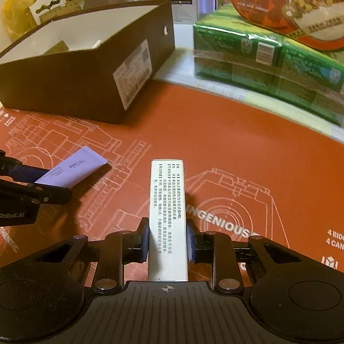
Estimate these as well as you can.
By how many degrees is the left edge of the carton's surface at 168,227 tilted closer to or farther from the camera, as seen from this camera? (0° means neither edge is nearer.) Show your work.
Normal (right, down, forward): [-0.01, -0.57, -0.82]
Result: 2 degrees farther
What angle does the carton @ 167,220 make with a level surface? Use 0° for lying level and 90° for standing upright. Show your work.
Ends: upper 167,159; lower 168,281
Axis, lower to upper (right, down, forward): [-0.02, -0.82, 0.57]
Up: [-0.07, -0.54, -0.84]
Result: 2 degrees
